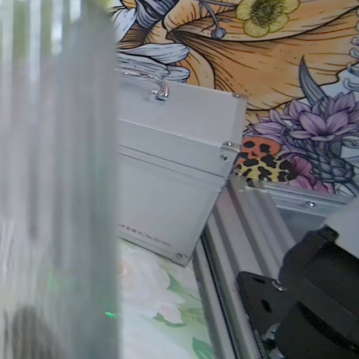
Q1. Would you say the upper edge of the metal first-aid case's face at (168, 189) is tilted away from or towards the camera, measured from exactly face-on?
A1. Towards

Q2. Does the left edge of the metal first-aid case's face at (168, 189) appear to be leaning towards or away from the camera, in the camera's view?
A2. Away

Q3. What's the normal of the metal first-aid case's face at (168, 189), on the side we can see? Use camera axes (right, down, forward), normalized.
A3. x=-0.12, y=0.49, z=-0.86

